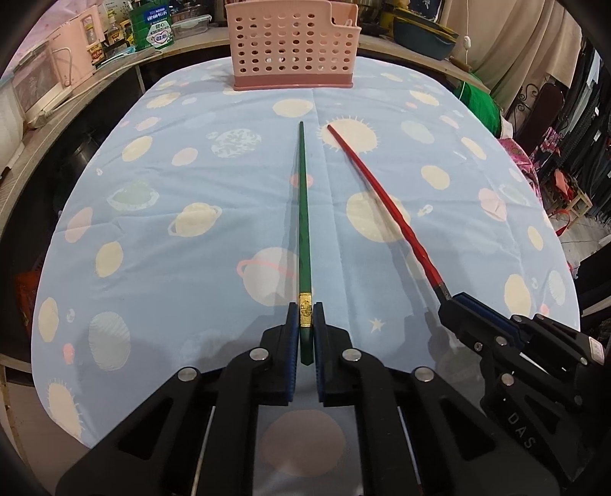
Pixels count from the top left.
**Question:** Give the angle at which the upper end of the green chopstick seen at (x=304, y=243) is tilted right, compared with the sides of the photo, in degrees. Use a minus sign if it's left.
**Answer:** -1

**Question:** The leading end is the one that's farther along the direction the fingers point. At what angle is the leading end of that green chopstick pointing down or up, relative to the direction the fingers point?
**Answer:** Up by 40°

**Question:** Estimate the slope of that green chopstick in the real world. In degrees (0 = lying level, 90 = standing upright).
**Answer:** 6°

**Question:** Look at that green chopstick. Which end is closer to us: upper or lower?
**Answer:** Lower

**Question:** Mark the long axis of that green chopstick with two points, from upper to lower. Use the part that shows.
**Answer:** (x=301, y=121) and (x=307, y=365)

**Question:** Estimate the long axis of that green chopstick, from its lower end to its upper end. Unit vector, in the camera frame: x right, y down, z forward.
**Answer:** [-0.02, -0.83, 0.56]

